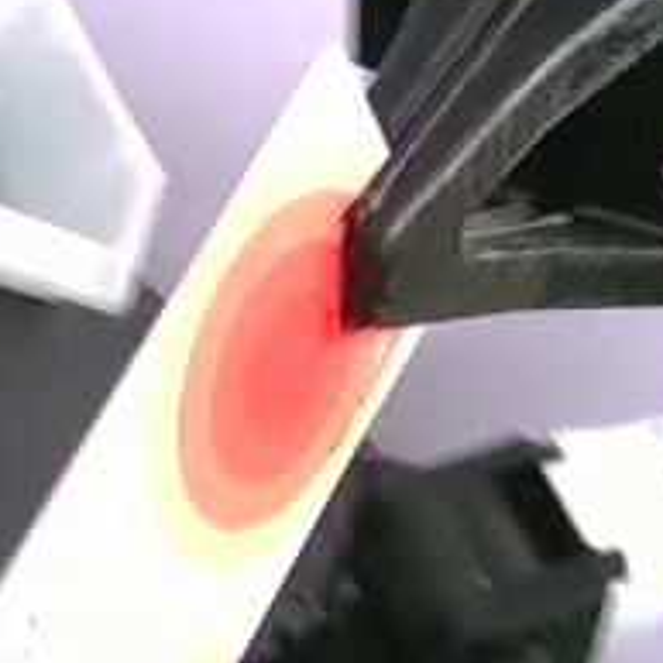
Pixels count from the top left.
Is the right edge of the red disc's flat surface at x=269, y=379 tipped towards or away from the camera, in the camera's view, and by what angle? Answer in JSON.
{"direction": "away", "degrees": 59}
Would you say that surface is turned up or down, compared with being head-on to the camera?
down
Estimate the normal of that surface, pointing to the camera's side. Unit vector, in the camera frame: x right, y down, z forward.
(0.84, 0.27, -0.47)
